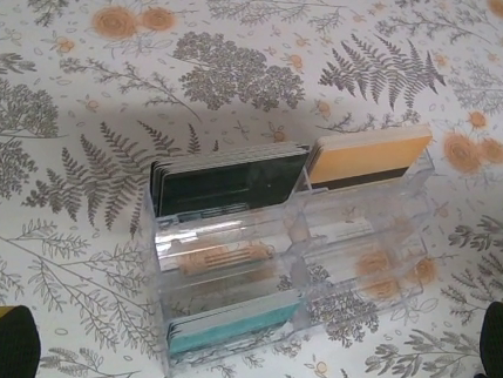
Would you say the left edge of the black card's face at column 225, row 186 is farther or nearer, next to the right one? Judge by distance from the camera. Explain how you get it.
Normal (right, down, forward): [0.33, 0.76, -0.56]
Result: nearer
